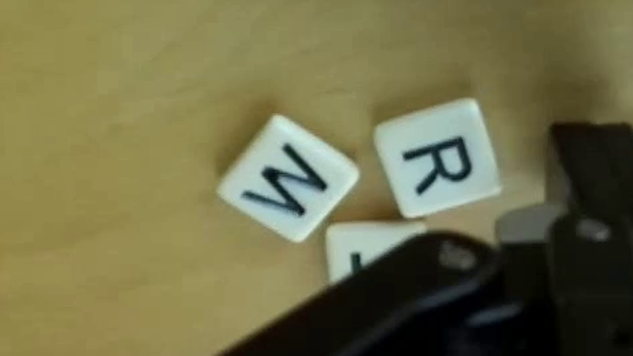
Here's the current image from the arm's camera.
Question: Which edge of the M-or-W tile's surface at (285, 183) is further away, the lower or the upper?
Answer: Lower.

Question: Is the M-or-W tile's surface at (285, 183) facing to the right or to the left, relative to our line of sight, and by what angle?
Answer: 4° left.

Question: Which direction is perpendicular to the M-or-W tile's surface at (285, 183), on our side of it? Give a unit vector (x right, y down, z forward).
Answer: (-0.03, 0.52, -0.85)

